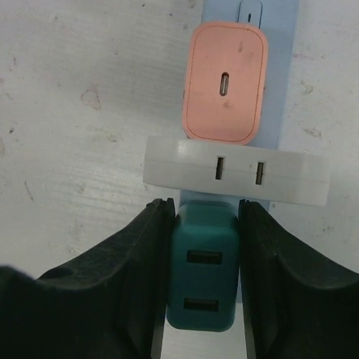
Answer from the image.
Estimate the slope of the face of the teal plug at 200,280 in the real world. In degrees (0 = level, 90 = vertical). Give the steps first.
Normal (right, down, forward): (-0.10, 0.18, -0.98)
Up: (-0.11, 0.14, -0.98)
Result: 2°

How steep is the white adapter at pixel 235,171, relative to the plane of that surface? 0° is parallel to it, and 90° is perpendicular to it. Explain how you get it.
Ends: left 144,160; right 329,182
Axis, right to left (right, down, forward): (-0.99, -0.12, 0.09)
Other normal: (-0.10, 0.18, -0.98)
Result: 1°

